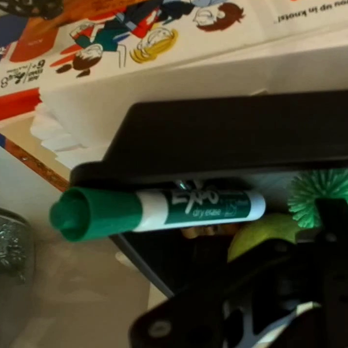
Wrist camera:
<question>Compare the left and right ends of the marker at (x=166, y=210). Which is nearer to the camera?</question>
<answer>The left end.</answer>
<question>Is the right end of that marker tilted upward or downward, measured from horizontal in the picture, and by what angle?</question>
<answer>3 deg upward.</answer>
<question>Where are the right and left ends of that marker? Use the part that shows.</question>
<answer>(x=265, y=204) and (x=48, y=217)</answer>
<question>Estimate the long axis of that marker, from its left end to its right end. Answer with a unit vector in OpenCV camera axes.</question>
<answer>(0.70, 0.05, 0.72)</answer>
